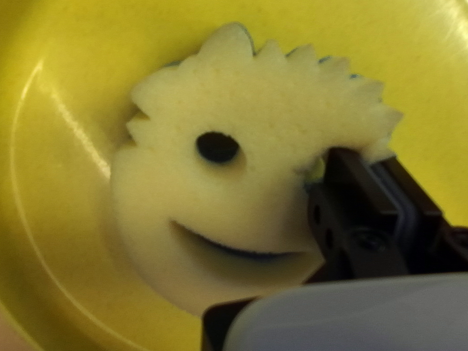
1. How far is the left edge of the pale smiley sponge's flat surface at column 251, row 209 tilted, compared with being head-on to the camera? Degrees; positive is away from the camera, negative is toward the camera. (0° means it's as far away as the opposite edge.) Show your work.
Normal (right, down, forward): [-0.03, 0.33, -0.94]
Result: 0
